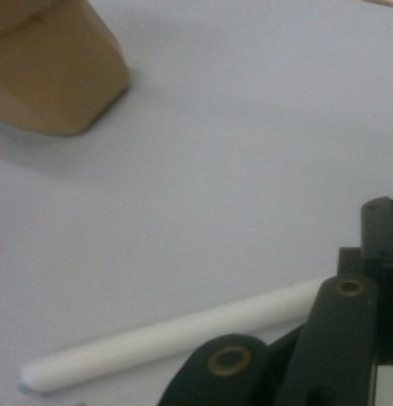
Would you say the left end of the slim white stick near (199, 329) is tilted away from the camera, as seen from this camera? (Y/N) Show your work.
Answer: Ends: left (20, 383); right (326, 291)
Axis, right to left (right, down, forward): [-0.93, 0.26, 0.25]
Result: Y
